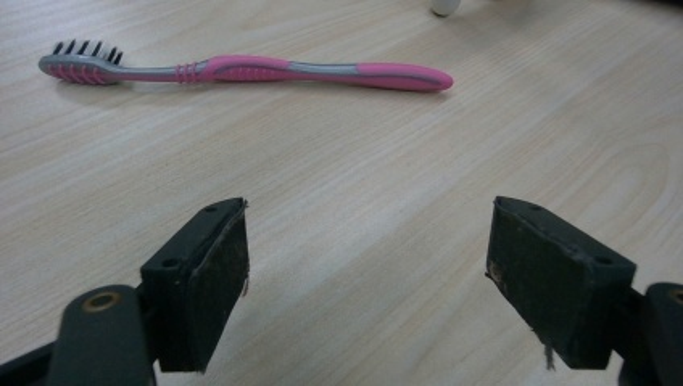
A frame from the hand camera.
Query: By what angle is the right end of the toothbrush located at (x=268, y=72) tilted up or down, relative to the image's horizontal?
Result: down by 1 degree
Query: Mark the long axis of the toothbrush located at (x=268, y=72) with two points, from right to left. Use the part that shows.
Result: (x=452, y=77) and (x=39, y=67)
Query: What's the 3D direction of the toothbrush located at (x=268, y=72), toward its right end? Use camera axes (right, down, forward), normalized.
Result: [0.99, -0.02, 0.14]
